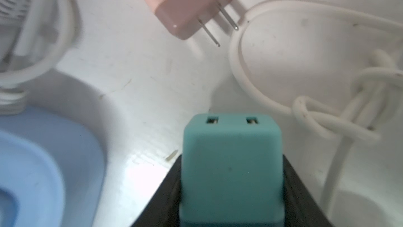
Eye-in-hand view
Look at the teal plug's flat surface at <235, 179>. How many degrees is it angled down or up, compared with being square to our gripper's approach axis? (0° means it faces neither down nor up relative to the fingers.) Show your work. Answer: Normal (right, down, forward): [-0.13, 0.16, -0.98]
Fingers: [0.12, -0.68, 0.73]
Result: Up by 33°.
